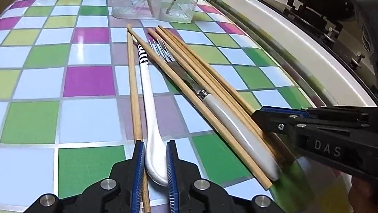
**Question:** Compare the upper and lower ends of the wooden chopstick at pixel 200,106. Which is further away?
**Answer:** upper

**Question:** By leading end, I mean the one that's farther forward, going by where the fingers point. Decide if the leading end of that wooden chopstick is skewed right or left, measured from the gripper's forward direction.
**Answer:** left

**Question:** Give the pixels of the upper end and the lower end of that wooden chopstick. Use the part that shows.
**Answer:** 126,27 and 269,187

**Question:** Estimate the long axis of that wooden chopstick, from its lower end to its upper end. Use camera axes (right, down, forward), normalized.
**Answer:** [-0.59, -0.68, 0.43]

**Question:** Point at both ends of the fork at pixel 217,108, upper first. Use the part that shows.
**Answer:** 150,42 and 280,177

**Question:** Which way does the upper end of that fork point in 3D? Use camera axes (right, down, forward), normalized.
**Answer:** [-0.57, -0.65, 0.50]

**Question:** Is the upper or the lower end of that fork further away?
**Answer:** upper

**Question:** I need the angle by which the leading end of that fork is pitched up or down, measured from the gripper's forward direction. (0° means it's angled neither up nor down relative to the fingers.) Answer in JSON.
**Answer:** {"direction": "up", "degrees": 29}

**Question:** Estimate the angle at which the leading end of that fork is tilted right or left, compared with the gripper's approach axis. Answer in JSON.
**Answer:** {"direction": "left", "degrees": 32}

